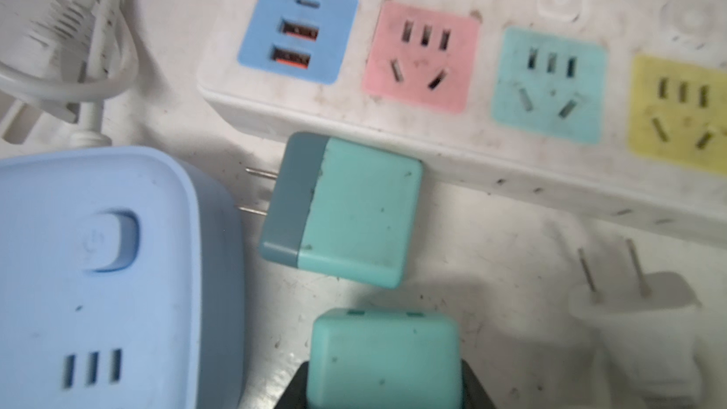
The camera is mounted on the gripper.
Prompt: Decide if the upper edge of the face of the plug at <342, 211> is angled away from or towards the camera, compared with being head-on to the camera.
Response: Away from the camera

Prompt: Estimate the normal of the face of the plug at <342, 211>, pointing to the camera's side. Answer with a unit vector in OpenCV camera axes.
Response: x=-0.05, y=-0.22, z=-0.97

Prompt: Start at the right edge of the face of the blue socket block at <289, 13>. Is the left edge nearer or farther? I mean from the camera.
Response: Farther

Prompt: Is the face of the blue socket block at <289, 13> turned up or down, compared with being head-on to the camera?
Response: Up

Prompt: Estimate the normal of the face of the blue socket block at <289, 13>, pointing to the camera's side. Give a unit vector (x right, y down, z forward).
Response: x=-0.07, y=-0.20, z=-0.98

